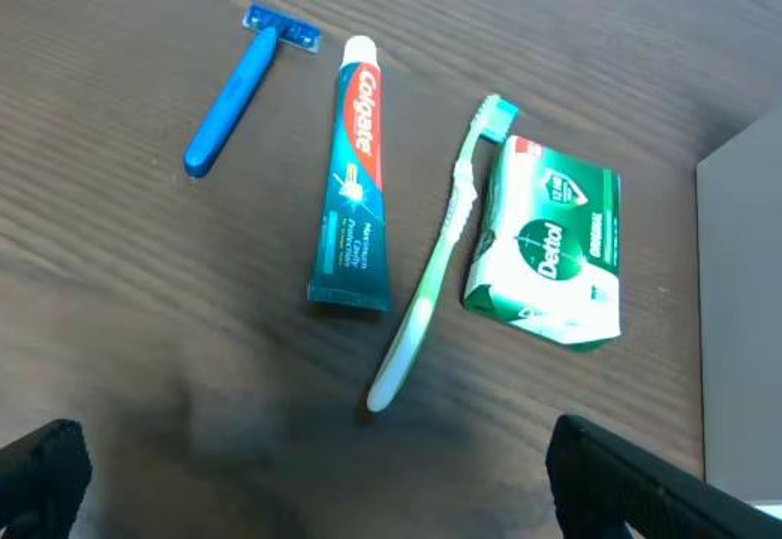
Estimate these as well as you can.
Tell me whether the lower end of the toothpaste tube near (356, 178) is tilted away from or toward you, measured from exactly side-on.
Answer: toward me
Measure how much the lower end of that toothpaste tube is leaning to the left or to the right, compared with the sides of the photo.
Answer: 2 degrees to the left
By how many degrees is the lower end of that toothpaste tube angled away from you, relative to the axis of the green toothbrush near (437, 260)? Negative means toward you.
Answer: 9
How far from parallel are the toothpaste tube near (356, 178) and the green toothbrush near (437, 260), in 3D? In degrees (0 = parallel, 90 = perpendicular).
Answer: 22 degrees
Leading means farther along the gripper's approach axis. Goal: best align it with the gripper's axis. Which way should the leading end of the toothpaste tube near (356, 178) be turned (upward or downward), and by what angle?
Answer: turn it 42 degrees downward
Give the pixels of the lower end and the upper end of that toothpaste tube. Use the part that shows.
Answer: (352, 308) and (359, 36)
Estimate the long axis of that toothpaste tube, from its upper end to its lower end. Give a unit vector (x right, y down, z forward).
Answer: x=0.00, y=0.93, z=-0.37
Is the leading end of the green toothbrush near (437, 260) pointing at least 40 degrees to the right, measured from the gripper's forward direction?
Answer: no
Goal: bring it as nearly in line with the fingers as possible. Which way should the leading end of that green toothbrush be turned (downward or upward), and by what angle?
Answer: turn it 32 degrees downward
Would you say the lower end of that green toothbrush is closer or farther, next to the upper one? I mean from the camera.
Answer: closer
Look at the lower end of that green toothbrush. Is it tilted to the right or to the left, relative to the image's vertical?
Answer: to the left
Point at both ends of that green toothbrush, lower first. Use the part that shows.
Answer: (384, 416) and (492, 94)
